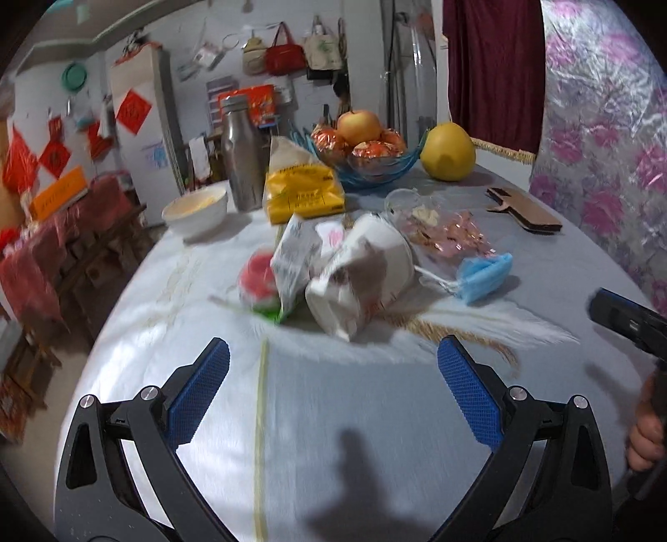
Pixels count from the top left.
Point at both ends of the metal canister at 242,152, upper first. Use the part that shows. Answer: 234,95 and 252,210
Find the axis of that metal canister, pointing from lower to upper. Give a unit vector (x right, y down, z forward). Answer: [-0.10, -0.86, -0.50]
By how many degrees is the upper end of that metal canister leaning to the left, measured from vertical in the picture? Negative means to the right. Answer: 9
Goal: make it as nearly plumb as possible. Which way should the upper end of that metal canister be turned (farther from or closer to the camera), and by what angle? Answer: turn it 8 deg closer to the camera
